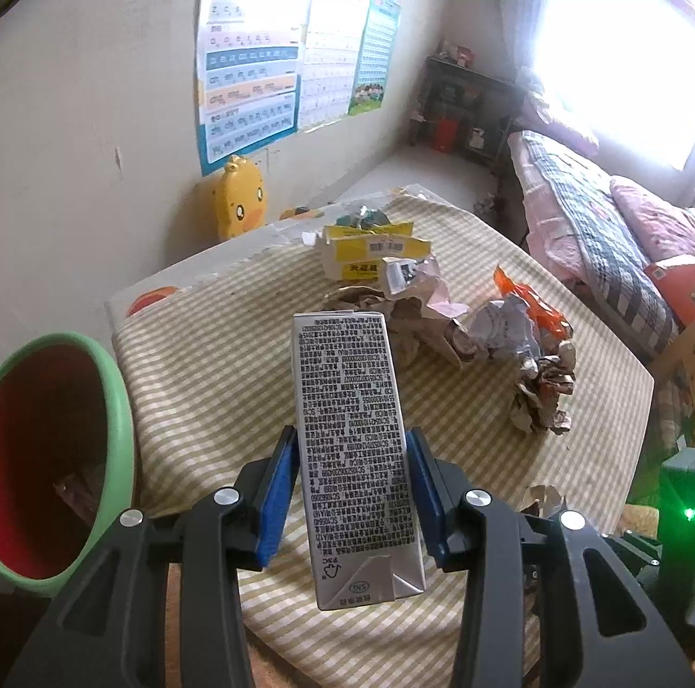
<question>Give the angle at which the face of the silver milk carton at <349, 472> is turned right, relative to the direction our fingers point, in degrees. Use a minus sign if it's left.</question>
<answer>7</answer>
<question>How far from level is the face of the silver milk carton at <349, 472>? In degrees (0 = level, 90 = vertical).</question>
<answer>10°.</answer>
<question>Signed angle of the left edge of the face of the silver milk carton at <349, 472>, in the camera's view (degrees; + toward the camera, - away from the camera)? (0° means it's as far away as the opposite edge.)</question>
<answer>6</answer>
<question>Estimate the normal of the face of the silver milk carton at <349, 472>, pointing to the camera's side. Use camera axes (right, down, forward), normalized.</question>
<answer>(0.10, -0.46, -0.88)</answer>
